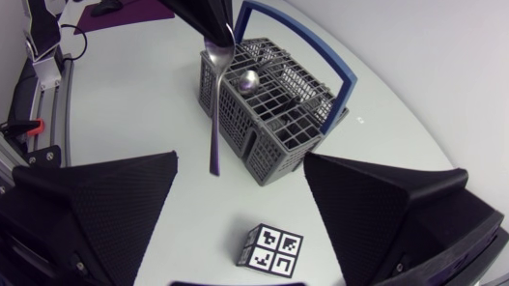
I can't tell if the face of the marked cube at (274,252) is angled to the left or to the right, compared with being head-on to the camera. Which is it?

Right

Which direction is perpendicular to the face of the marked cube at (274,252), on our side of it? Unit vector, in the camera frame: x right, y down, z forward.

[0.22, -0.53, -0.82]

